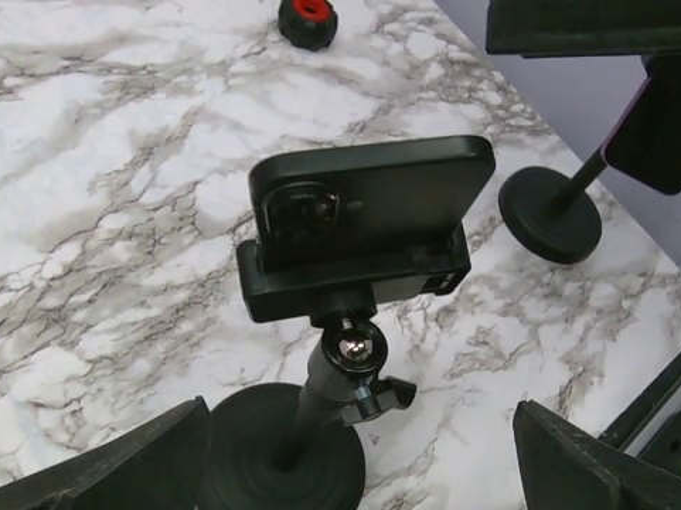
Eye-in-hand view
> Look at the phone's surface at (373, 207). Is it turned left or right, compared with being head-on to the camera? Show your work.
Normal (right, down, forward): x=0.21, y=0.89, z=-0.40
Result: Right.
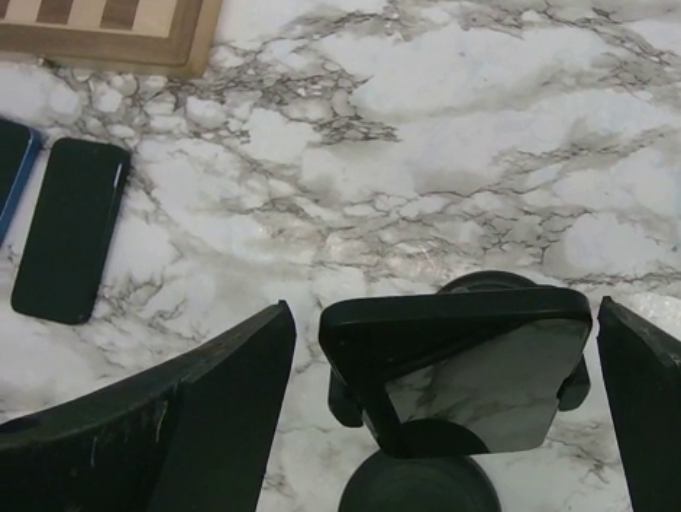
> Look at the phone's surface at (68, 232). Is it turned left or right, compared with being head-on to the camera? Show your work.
Normal (right, down, forward): x=-0.35, y=-0.11, z=-0.93
Result: Left.
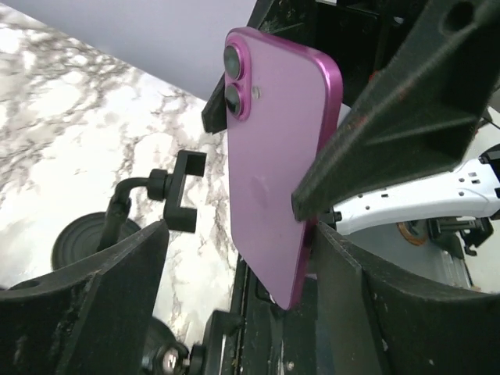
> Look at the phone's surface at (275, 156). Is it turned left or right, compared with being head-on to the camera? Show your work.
Normal (right, down, forward): x=-0.85, y=0.31, z=-0.43
Result: Left.
